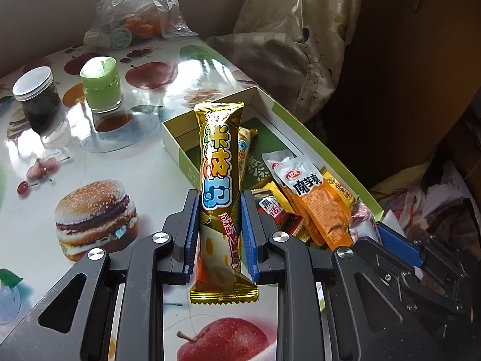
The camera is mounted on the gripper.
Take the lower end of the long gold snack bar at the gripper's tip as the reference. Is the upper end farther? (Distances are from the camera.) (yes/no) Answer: Yes
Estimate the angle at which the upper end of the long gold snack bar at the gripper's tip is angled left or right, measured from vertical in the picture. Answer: 0 degrees
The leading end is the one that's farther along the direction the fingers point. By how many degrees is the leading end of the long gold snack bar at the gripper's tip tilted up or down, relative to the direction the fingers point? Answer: Up by 44 degrees
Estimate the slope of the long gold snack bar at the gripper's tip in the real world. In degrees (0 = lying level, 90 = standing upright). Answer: 8 degrees
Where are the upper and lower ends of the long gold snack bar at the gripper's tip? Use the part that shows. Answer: x=219, y=102 and x=218, y=303
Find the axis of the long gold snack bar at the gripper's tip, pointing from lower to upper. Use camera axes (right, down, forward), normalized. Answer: [-0.04, -0.93, 0.35]
